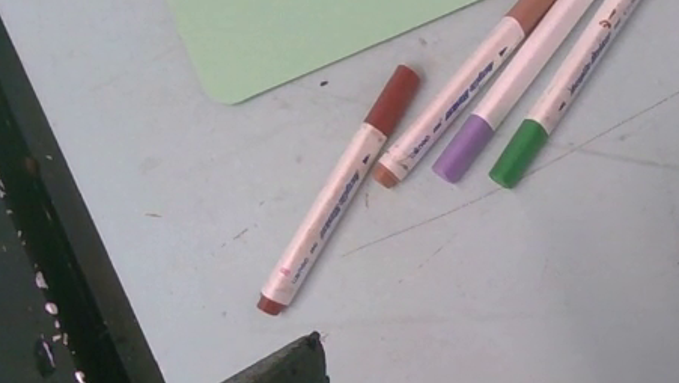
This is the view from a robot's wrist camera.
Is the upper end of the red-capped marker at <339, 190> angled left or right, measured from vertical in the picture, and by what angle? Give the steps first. Ends: upper <412, 70>; lower <266, 313>
Result: 31° right
